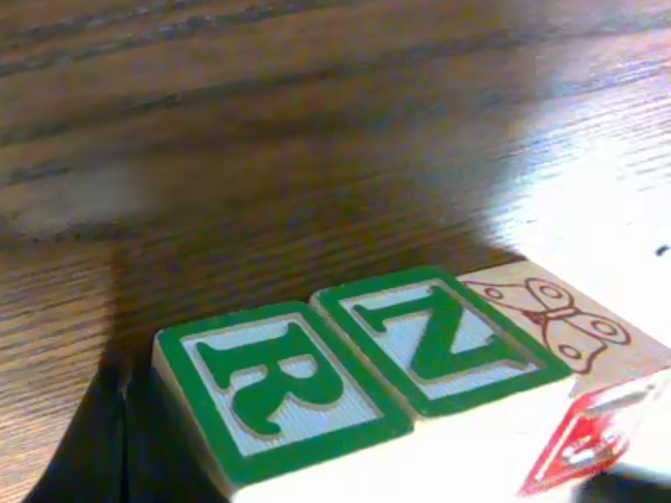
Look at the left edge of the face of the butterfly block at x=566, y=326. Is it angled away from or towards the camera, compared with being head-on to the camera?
towards the camera
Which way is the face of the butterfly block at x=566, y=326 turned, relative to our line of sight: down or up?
up
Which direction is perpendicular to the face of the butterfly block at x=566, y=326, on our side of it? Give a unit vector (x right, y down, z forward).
(0.24, -0.78, -0.58)
